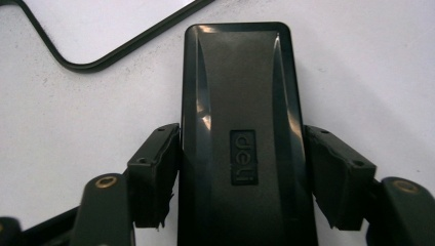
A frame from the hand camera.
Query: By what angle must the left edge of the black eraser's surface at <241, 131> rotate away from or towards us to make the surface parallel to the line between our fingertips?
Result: Turn it 3 deg towards us.
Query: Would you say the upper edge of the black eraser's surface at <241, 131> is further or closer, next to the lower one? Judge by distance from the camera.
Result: Further.
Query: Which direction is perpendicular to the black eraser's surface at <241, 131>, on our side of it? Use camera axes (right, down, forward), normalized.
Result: x=-0.04, y=-0.22, z=-0.97
